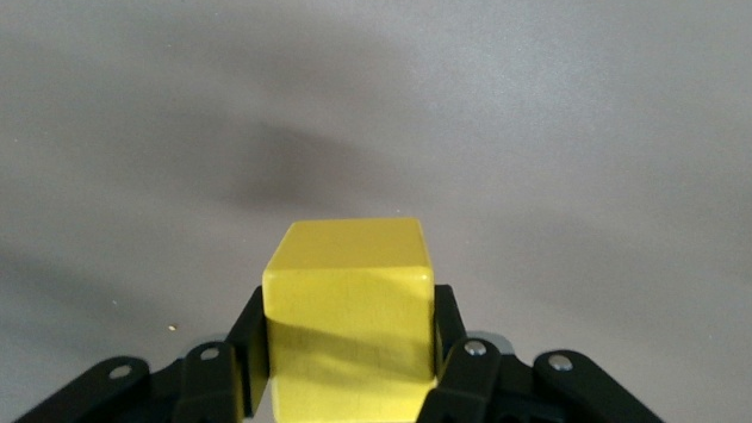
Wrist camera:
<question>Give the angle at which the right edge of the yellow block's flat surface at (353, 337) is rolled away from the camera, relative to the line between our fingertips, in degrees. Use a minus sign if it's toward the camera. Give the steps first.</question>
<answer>Normal (right, down, forward): x=-0.04, y=0.21, z=-0.98
Line between the fingertips: x=1.00, y=-0.01, z=-0.01
Result: -2</answer>
